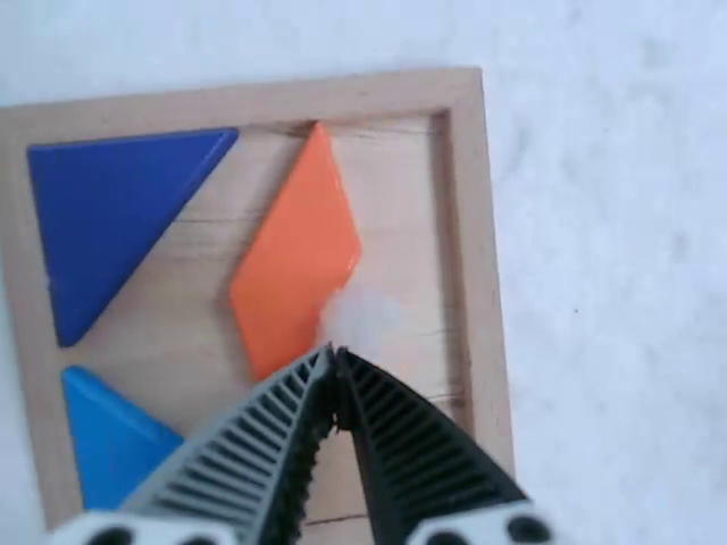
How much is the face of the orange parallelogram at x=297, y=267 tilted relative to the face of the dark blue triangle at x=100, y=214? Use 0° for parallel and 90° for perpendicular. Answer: 6°
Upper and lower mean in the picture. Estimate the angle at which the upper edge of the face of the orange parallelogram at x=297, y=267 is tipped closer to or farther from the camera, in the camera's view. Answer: Closer to the camera by 2°
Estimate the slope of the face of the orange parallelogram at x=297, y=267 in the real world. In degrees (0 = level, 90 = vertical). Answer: 2°
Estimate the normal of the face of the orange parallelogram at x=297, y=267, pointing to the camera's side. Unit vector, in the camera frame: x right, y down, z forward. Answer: x=0.13, y=0.05, z=-0.99
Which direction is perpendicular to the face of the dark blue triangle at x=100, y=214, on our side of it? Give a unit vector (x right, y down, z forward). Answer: x=0.02, y=0.01, z=-1.00
